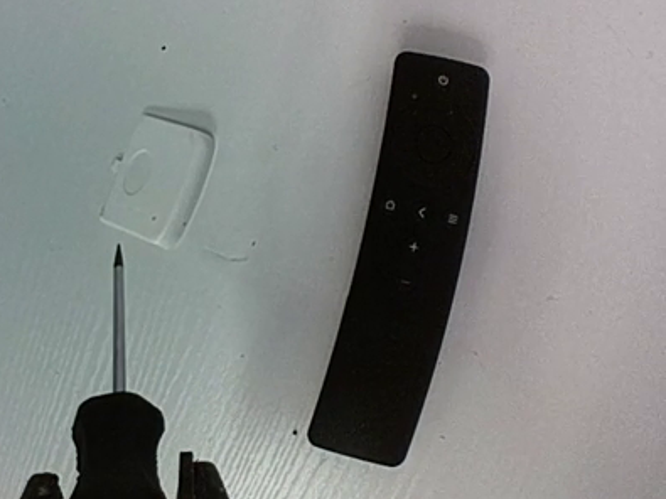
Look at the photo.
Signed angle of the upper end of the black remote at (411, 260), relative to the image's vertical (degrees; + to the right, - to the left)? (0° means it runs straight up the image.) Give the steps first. Ends: upper (447, 58); lower (351, 456)
Result: 14
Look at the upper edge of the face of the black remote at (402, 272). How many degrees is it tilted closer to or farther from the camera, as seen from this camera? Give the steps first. Normal (right, down, forward): [-0.09, -0.07, -0.99]
Result: farther from the camera by 2°
